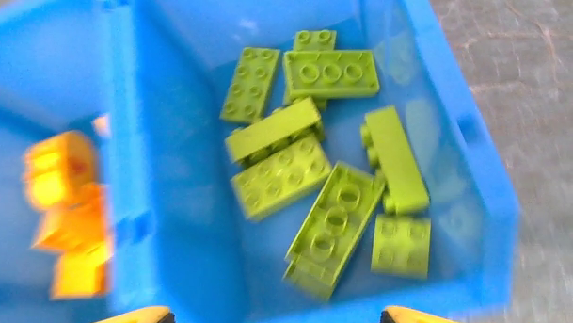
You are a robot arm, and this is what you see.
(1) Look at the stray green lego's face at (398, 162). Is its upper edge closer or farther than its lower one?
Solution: Farther.
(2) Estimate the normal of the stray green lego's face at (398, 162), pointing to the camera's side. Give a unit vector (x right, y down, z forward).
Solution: [-0.27, -0.32, -0.91]
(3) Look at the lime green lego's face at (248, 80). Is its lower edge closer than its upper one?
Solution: Yes.
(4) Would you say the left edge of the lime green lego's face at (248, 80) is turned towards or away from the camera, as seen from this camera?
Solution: Away.
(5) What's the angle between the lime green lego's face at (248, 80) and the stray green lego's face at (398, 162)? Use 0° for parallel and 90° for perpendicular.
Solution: 2 degrees.
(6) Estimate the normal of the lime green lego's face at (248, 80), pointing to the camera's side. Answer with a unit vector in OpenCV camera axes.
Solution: [-0.23, -0.32, -0.92]
